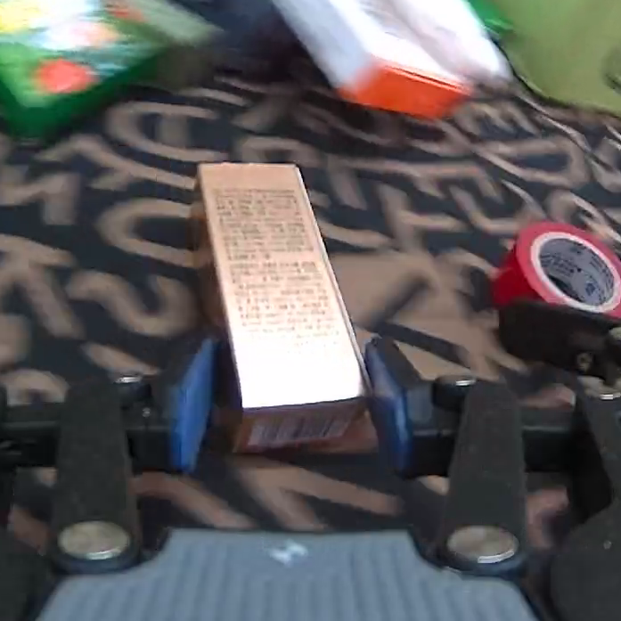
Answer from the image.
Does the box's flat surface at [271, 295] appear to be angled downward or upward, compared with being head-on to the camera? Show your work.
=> Normal (right, down, forward): [0.19, -0.56, -0.81]
Result: Up.
